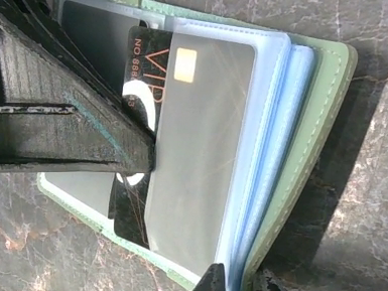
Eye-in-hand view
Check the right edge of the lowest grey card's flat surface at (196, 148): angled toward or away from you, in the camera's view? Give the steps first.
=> Normal (right, down, forward): (-0.69, 0.01, -0.73)
Result: toward
